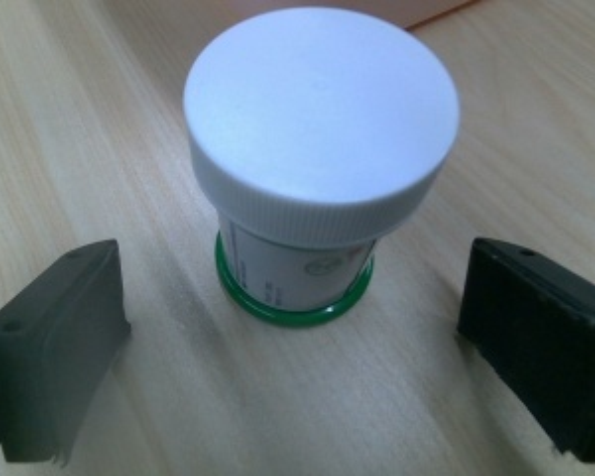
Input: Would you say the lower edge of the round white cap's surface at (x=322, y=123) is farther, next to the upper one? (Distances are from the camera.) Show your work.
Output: Normal (right, down, forward): x=0.07, y=-0.48, z=-0.87
Result: No
